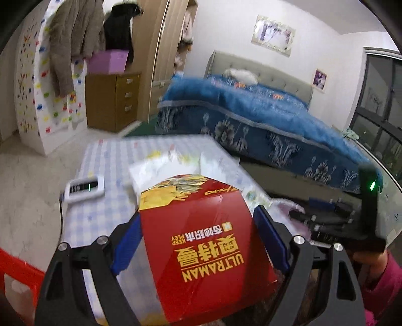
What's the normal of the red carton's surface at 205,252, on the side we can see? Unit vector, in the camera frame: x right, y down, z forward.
[0.09, -0.61, -0.78]

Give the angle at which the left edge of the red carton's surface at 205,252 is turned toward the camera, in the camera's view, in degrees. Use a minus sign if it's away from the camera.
7

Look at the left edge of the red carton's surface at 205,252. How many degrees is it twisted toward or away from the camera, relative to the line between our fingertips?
Toward the camera by 4 deg.

